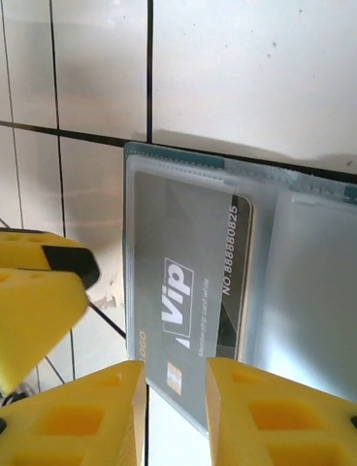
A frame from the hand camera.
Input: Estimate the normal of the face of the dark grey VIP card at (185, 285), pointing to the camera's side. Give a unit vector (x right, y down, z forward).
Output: x=-0.78, y=0.14, z=-0.61
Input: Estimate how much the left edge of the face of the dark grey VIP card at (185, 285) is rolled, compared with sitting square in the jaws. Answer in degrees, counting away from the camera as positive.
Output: 52
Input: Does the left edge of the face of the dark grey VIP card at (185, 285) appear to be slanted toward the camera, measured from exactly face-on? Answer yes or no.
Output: No
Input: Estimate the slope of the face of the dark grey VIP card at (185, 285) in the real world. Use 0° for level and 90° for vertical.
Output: 2°
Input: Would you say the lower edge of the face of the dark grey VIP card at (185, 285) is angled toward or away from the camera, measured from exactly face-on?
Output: Away from the camera
